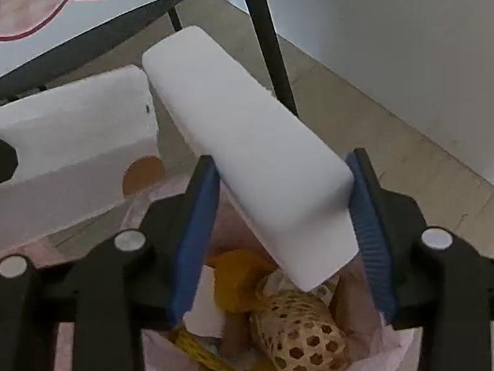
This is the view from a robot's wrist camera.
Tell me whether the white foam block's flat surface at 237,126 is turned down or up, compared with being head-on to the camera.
Up
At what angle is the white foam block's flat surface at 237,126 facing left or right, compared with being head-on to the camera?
Left by 15 degrees
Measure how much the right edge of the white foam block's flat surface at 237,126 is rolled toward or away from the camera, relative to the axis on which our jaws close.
Toward the camera by 7 degrees
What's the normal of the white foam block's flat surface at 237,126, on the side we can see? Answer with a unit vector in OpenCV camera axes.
x=-0.18, y=-0.51, z=-0.84
